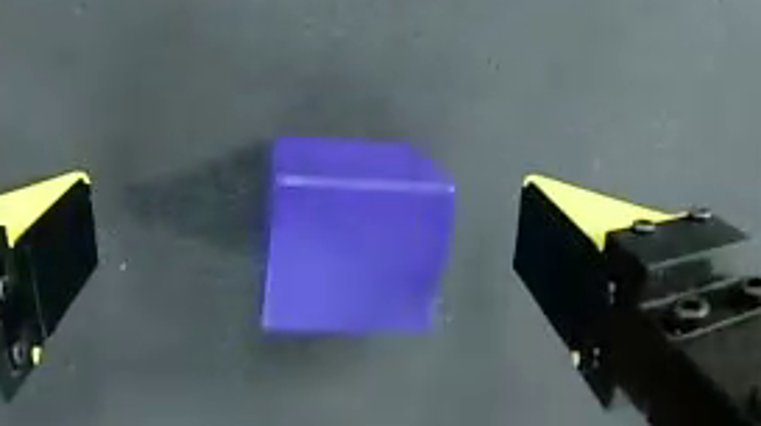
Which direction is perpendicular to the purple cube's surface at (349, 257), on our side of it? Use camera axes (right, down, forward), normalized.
x=0.22, y=0.34, z=-0.92

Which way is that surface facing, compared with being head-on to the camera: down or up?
down

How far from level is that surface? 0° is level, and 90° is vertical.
1 degree

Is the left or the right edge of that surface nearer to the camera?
left

